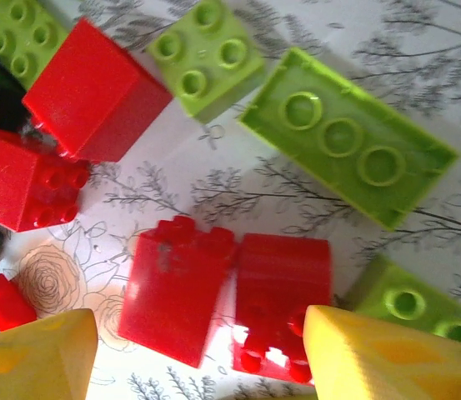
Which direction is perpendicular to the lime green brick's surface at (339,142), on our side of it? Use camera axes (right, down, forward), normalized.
(-0.14, -0.02, -0.99)

